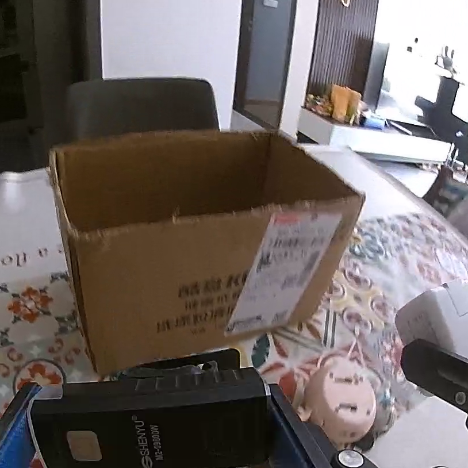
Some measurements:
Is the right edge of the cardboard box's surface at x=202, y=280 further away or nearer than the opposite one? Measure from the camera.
further away
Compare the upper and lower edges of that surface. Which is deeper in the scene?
lower
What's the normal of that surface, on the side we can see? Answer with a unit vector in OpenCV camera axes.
[0.44, 0.58, -0.68]
